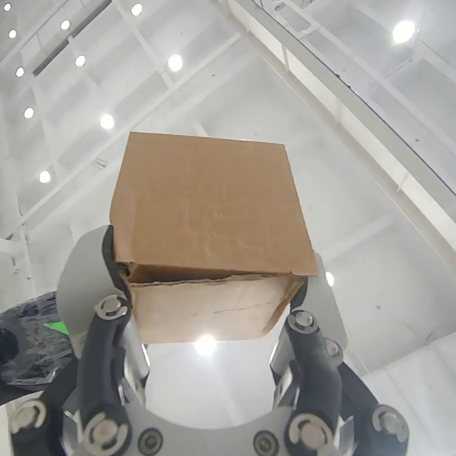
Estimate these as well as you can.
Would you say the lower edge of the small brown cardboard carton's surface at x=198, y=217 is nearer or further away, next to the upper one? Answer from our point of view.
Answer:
Nearer
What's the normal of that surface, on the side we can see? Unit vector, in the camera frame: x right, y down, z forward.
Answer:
[0.14, -0.59, -0.79]
